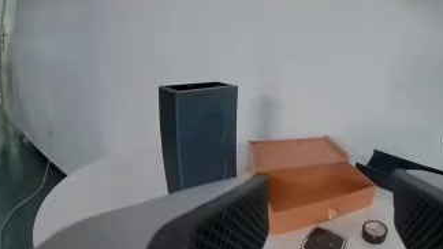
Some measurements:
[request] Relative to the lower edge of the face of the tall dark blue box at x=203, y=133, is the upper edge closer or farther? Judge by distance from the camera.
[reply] Closer.
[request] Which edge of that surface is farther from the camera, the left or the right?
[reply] Right.
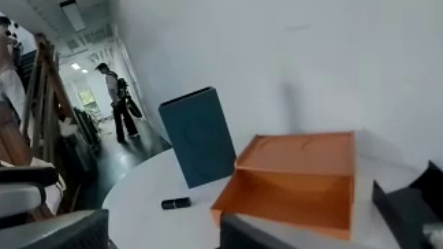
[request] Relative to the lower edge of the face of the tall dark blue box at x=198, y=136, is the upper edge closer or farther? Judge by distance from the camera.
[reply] Closer.
